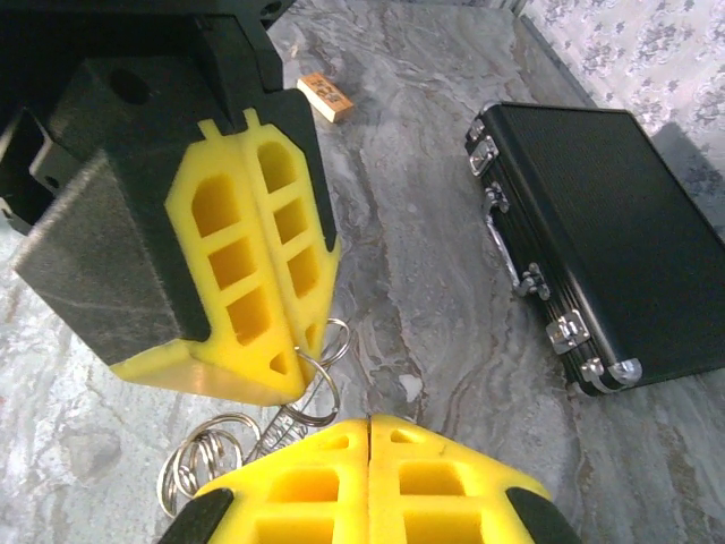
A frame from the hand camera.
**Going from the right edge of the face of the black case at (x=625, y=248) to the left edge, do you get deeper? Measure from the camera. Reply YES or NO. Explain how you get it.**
Normal (right, down, forward): (0.24, -0.49, -0.84)
Result: NO

